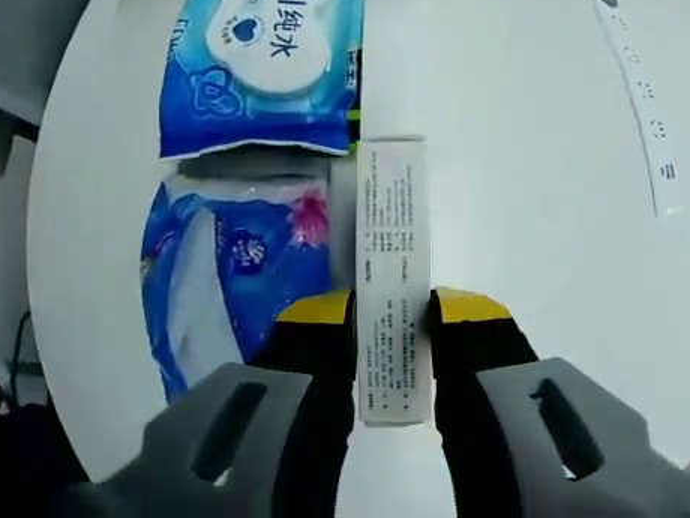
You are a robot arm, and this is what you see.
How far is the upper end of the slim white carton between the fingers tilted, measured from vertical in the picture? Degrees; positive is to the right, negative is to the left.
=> -1
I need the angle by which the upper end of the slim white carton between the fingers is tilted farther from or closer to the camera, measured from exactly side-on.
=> farther by 7°
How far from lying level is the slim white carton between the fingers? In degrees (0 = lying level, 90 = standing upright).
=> 12°
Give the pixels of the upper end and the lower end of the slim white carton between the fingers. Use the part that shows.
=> 393,137 and 396,425
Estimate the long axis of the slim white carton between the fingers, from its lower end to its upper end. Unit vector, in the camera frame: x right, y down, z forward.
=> x=0.04, y=-0.98, z=0.17
